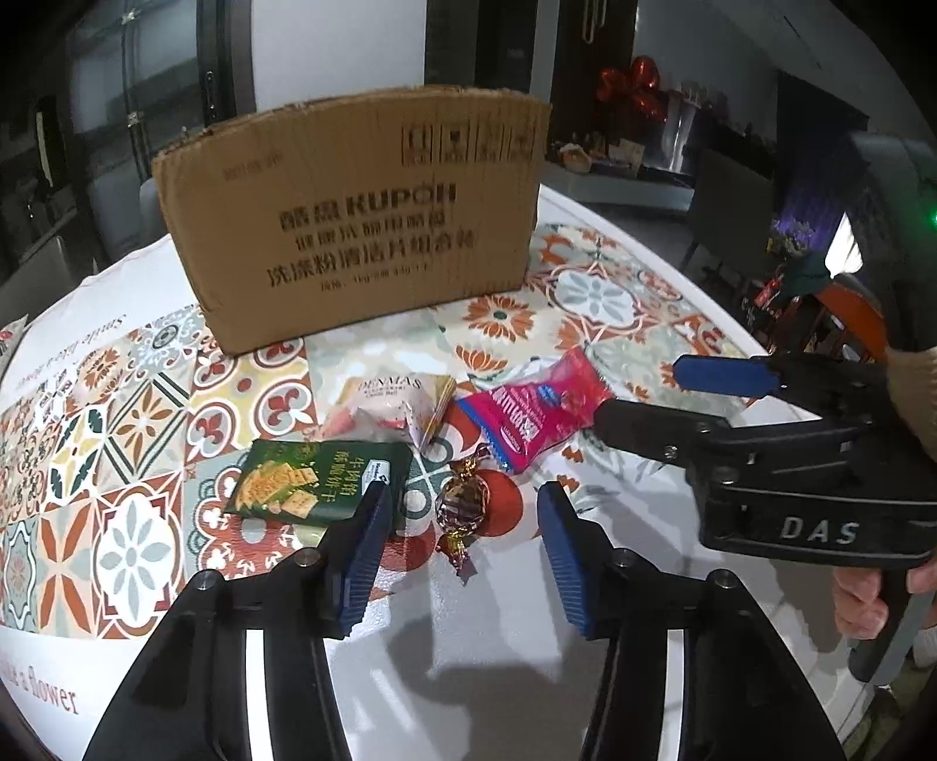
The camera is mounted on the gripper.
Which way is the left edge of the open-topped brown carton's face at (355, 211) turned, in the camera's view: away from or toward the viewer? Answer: Toward the viewer
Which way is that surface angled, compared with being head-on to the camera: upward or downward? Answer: Downward
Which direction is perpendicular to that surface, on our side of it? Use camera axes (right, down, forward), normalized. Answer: [0.37, 0.73, -0.58]
